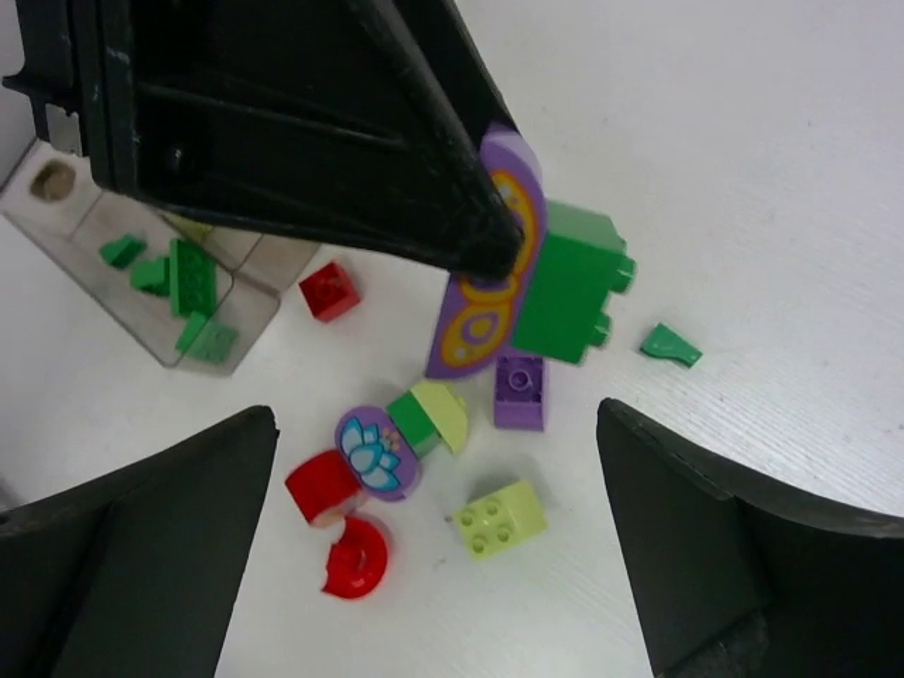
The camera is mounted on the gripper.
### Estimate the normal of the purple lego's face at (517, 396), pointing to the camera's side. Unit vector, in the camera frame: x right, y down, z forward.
[-0.22, -0.21, -0.95]

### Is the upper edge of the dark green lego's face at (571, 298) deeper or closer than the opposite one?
Closer

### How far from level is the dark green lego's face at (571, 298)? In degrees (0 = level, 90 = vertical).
39°

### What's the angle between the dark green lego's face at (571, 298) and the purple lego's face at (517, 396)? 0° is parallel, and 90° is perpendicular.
40°

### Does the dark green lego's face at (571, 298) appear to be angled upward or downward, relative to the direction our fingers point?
Upward

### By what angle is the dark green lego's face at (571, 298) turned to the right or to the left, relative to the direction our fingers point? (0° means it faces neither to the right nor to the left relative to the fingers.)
To the left by 7°

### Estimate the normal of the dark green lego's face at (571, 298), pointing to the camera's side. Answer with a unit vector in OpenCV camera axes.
[-0.12, 0.46, -0.88]

